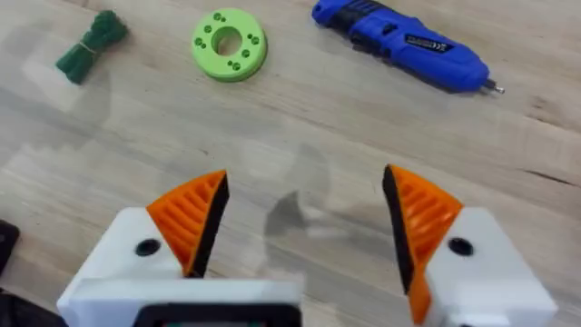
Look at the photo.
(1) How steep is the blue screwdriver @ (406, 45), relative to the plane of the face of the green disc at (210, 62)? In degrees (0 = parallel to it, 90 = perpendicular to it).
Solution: 2 degrees
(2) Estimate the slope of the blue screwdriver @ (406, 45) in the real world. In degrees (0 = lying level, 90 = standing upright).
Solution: 2 degrees
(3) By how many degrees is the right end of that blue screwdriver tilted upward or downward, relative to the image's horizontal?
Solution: Downward by 24 degrees
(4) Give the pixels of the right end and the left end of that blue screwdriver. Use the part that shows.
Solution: (505, 90) and (315, 4)
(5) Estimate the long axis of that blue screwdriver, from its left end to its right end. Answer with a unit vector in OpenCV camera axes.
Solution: (0.86, 0.48, -0.18)
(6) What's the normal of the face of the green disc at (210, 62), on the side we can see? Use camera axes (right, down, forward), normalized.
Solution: (-0.10, -0.12, -0.99)
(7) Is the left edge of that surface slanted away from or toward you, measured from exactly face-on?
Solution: Away from me
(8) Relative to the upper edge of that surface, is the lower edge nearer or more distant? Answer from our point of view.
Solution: Nearer
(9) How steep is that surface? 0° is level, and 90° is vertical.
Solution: 0 degrees
